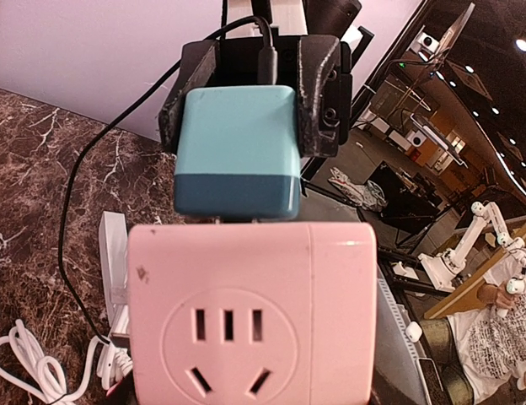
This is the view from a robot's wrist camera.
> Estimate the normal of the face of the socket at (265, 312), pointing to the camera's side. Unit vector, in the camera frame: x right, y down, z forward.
[0.03, -0.23, -0.97]
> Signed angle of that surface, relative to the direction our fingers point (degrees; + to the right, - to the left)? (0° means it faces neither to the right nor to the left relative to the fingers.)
1
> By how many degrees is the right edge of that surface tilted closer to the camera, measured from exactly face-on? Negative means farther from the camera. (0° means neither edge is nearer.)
-2
